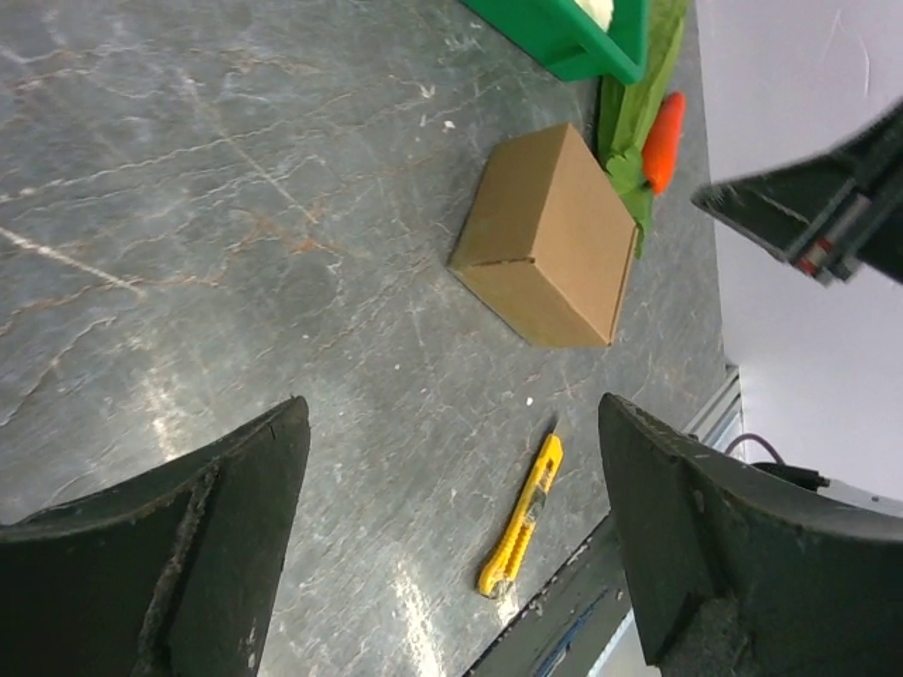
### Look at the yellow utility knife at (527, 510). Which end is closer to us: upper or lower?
the lower end

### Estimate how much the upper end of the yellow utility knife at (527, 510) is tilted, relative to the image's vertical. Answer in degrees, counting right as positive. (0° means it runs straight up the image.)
23

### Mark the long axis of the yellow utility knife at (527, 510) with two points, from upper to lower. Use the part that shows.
(562, 427) and (490, 598)

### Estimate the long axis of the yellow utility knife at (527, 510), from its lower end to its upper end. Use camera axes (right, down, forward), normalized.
[0.44, -0.77, 0.46]

